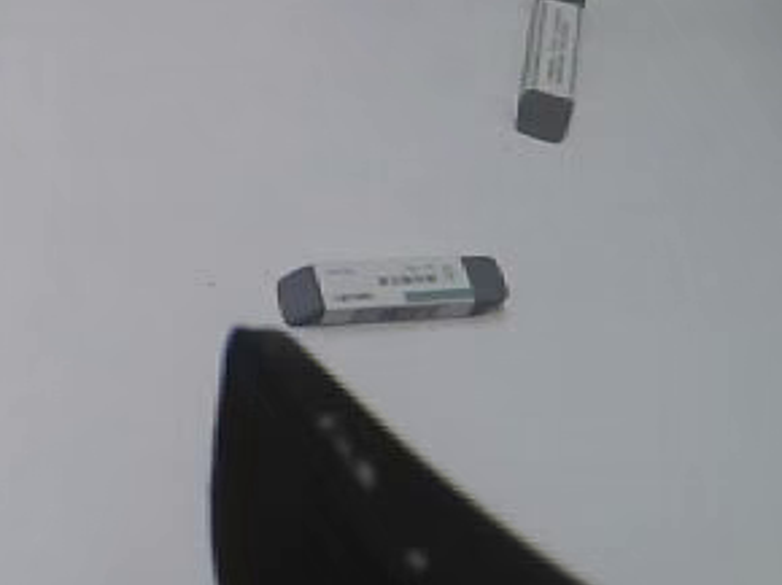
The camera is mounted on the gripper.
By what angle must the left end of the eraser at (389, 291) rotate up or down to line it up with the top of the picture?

turn it up by 3 degrees

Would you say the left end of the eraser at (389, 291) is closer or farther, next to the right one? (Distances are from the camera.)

closer

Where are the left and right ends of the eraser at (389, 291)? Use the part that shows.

(278, 297) and (506, 284)

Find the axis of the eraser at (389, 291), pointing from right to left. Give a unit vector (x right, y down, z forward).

x=-0.94, y=0.08, z=-0.34

